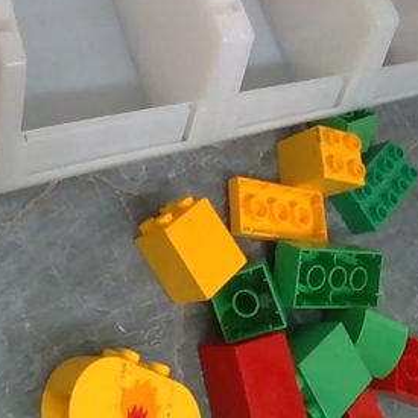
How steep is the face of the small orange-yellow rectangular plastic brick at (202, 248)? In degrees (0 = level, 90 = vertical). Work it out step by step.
Normal (right, down, forward): [0.55, -0.20, -0.81]
Up: [0.57, -0.20, -0.79]
Result: 2°.
